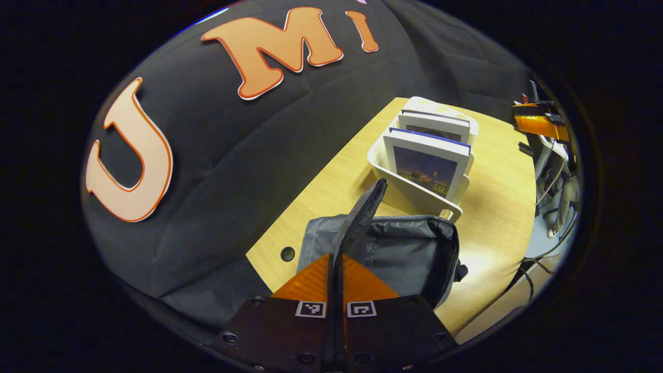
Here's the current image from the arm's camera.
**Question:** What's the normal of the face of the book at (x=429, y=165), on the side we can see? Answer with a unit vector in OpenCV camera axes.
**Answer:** (-0.60, 0.76, -0.27)

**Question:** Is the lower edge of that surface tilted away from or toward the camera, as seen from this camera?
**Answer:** Away from the camera.

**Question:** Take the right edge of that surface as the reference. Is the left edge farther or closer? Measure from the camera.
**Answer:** Farther.

